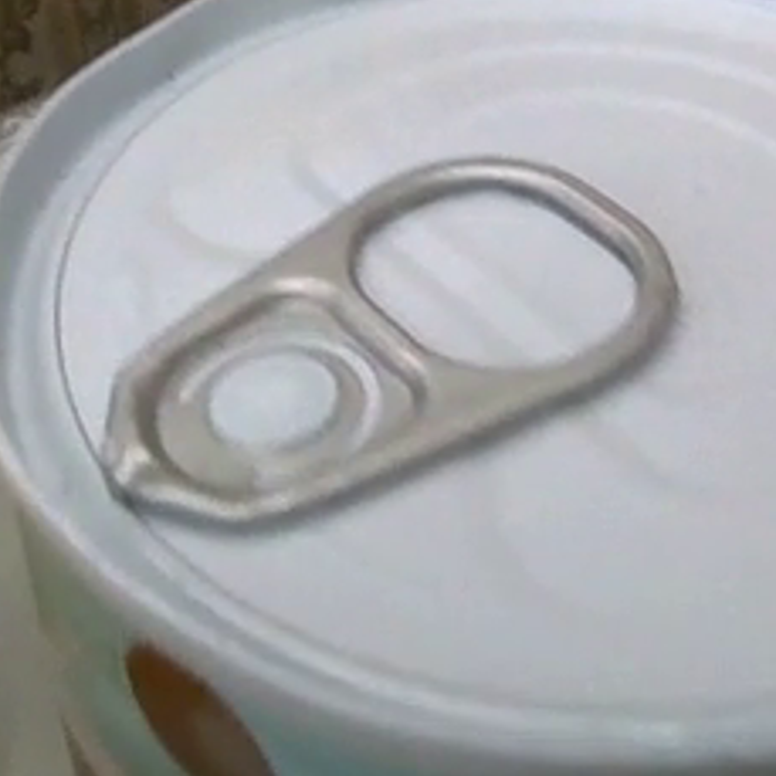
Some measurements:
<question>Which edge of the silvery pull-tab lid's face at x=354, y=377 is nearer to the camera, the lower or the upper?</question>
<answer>Lower.</answer>
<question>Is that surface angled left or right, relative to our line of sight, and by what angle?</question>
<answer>3° left.</answer>
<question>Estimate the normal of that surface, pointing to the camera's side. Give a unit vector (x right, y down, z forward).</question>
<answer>(-0.03, -0.71, -0.70)</answer>
